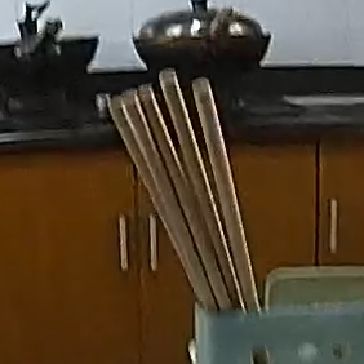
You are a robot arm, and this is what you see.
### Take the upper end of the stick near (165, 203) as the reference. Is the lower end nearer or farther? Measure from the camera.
Farther.

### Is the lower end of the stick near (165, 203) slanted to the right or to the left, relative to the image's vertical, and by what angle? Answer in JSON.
{"direction": "right", "degrees": 23}

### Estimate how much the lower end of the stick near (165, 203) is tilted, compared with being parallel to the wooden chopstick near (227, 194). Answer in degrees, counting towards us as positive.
6

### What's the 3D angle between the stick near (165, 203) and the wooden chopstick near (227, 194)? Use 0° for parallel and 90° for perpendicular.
9 deg.

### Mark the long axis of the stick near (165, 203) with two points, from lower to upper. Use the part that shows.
(211, 312) and (118, 96)

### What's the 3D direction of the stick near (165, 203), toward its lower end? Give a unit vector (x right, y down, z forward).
x=0.33, y=0.81, z=0.48

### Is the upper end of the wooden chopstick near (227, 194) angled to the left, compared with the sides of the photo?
Yes.

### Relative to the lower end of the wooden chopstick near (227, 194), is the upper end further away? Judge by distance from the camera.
No.

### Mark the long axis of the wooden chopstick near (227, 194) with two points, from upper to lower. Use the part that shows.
(200, 78) and (251, 310)

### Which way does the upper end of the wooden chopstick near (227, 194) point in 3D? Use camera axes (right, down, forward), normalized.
x=-0.21, y=-0.80, z=-0.56

